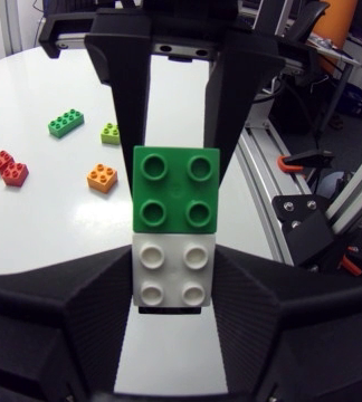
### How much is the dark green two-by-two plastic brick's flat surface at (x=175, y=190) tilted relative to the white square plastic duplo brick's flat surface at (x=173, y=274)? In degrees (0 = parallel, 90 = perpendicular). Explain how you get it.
Normal (right, down, forward): [0.06, 0.02, -1.00]
Other normal: [0.05, 0.07, -1.00]
Result: 3°.

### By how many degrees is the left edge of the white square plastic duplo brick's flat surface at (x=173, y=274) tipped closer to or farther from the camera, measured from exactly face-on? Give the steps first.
Normal (right, down, forward): [0.05, 0.07, -1.00]
Result: Closer by 1°.

